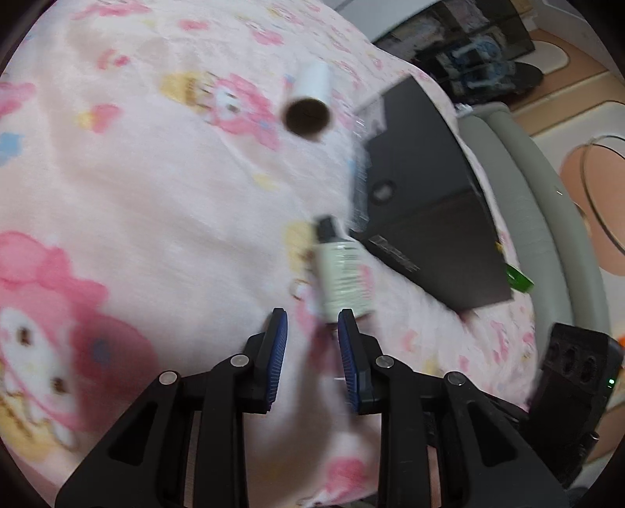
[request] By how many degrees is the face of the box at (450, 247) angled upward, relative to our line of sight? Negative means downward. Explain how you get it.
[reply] Normal (right, down, forward): (-0.13, 0.86, -0.50)
Result: -59
